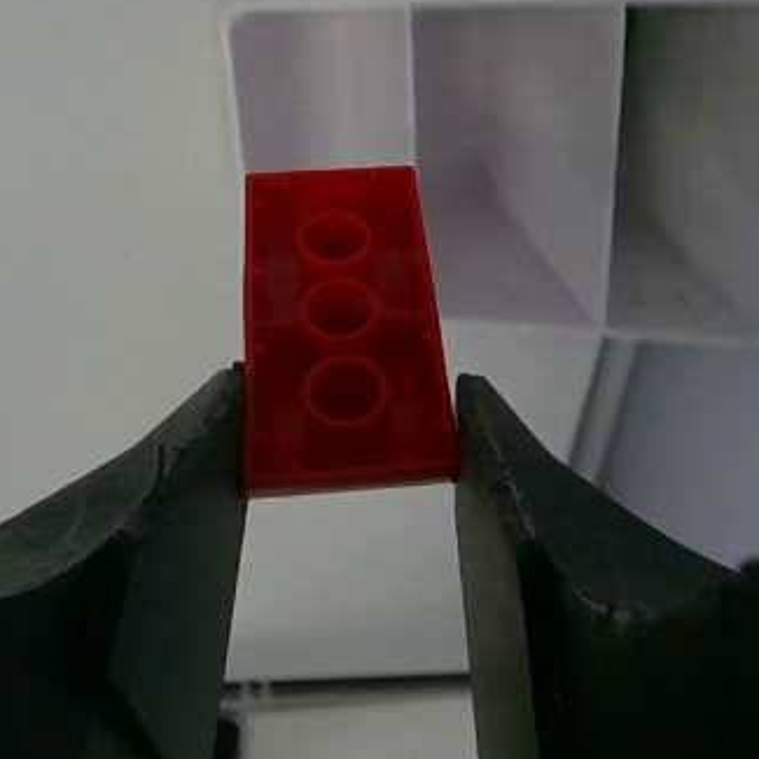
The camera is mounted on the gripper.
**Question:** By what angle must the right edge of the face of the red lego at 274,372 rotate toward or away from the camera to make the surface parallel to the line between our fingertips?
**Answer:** turn it toward the camera by 3°

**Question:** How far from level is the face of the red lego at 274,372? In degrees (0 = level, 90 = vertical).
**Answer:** 66°

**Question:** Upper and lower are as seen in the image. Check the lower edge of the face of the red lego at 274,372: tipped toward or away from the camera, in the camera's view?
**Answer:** toward

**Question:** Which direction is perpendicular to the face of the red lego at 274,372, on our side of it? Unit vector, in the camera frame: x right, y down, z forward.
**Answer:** (0.04, -0.58, -0.81)

